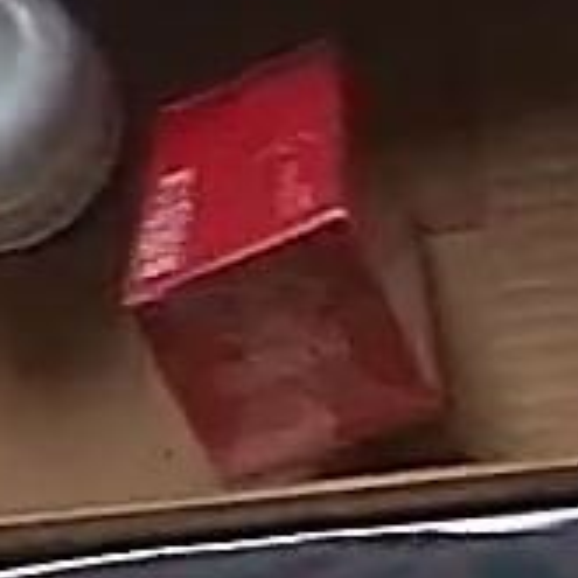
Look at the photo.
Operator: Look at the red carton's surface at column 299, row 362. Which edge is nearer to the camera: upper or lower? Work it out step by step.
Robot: Normal (right, down, forward): [0.00, 0.38, -0.92]
Result: the upper edge
